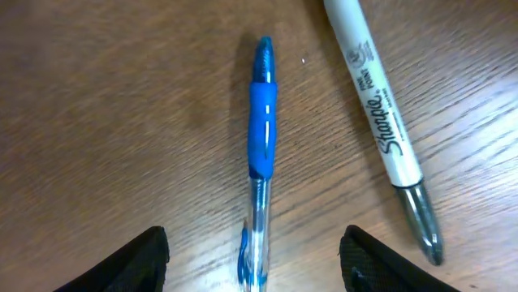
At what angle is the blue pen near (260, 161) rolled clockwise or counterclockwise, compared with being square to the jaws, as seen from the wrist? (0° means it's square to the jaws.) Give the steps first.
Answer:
Ends: upper (266, 36); lower (254, 291)
Axis, lower to upper (right, down, forward): (0.04, -0.92, -0.39)
Fingers: (0.00, -0.44, 0.90)
Result: CW by 2°.
